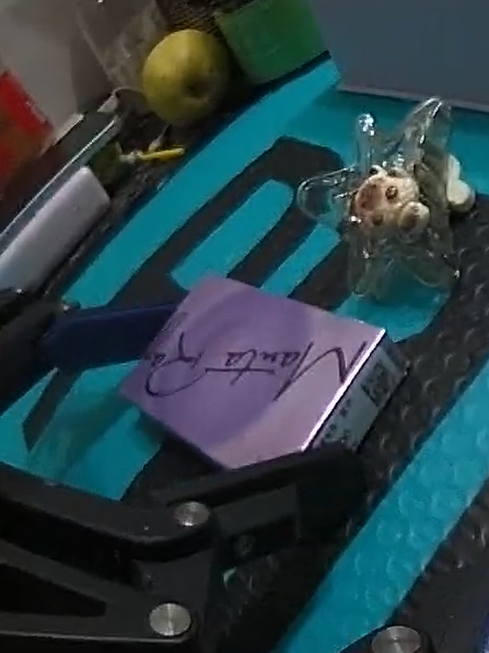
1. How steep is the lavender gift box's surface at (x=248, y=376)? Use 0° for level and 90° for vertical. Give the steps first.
Normal (right, down, forward): (-0.56, -0.62, -0.55)
Up: (-0.57, -0.61, -0.55)
Result: 1 degree
